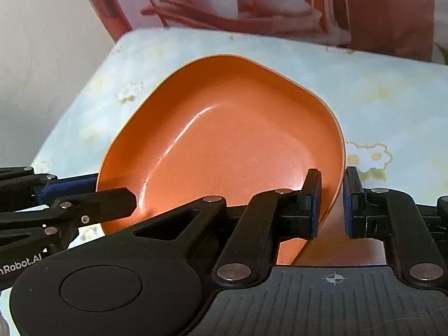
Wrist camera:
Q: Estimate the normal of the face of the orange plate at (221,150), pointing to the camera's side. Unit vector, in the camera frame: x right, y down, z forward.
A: x=-0.47, y=-0.34, z=-0.82
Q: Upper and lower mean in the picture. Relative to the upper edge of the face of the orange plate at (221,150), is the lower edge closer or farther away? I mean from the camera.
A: Closer
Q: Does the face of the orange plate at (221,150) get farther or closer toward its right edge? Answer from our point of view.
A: Closer
